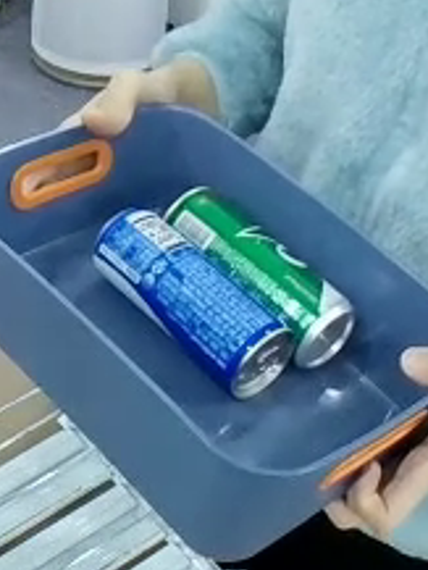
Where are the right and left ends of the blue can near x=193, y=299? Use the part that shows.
x=276, y=378 and x=108, y=222
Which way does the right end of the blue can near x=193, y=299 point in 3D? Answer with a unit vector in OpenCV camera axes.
x=0.66, y=0.60, z=-0.46
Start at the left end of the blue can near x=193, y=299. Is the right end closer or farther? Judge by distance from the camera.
closer
